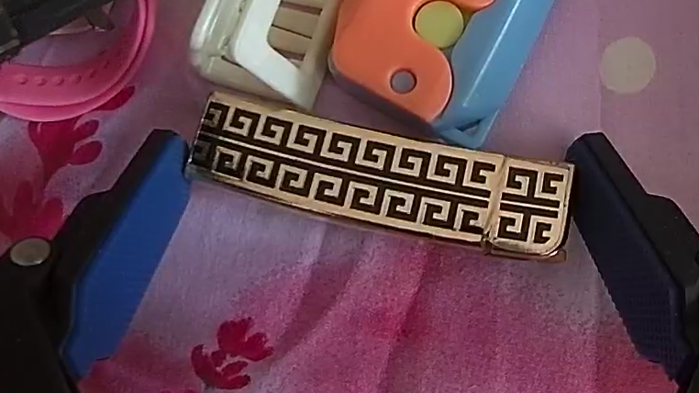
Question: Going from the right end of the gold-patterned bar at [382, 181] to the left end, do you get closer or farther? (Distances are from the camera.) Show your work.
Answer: Ends: left [196, 132]; right [570, 216]
Axis, right to left (right, down, forward): [-0.95, -0.24, 0.20]
Result: farther

